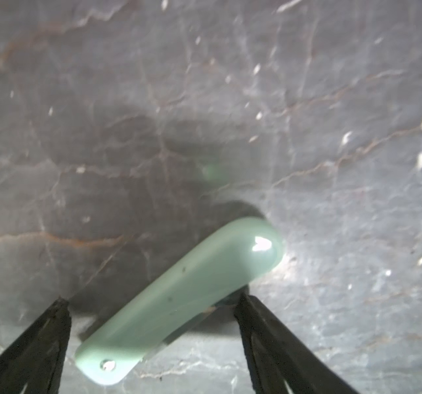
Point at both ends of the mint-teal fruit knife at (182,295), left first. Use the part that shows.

(80,375) and (271,226)

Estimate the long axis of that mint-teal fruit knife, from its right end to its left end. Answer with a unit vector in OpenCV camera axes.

x=-0.77, y=0.64, z=0.01

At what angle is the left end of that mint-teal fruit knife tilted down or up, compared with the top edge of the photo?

down by 38 degrees

